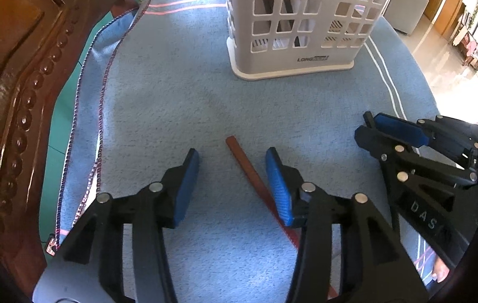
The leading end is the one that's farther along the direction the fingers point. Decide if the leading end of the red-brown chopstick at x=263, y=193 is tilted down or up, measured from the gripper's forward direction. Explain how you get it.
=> Ends: upper x=228, y=136; lower x=298, y=248
Axis, lower to upper (right, down, forward): x=-0.50, y=-0.84, z=0.22
Fingers: x=-0.05, y=-0.49, z=0.87
Result: Up
